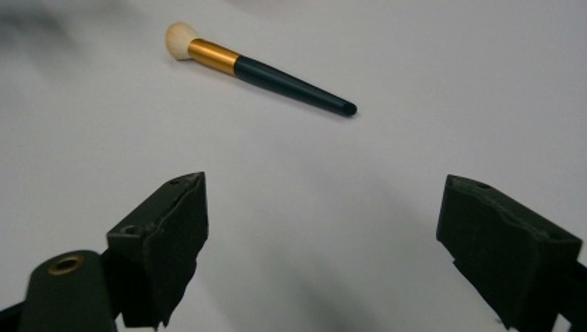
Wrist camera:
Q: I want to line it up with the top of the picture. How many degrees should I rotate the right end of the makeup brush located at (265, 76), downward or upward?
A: turn it up by 22 deg
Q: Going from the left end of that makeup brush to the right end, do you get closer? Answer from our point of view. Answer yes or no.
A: yes
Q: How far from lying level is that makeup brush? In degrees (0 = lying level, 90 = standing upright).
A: 4 deg
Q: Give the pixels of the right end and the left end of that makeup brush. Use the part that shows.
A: (355, 113) and (165, 36)
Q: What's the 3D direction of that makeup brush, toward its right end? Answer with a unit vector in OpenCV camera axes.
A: [0.85, 0.43, -0.30]
